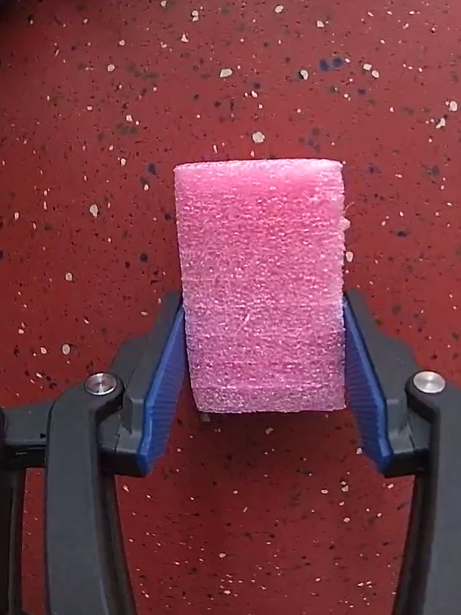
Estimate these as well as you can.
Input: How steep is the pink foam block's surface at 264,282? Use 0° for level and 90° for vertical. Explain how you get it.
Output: Normal (right, down, forward): x=-0.13, y=0.21, z=-0.97
Up: x=-0.14, y=0.21, z=-0.97
Result: 0 deg.
